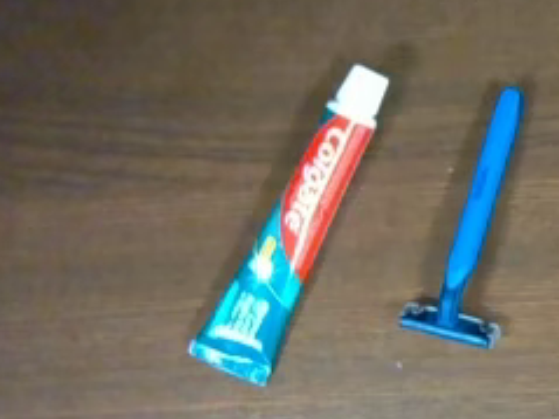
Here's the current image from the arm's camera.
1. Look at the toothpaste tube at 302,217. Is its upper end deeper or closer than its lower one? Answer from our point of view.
closer
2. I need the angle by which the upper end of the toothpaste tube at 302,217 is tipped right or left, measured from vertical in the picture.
26° right
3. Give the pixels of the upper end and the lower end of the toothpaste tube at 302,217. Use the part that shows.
372,71 and 226,375
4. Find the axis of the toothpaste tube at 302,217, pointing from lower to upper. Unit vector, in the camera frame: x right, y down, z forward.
(0.39, -0.91, -0.16)
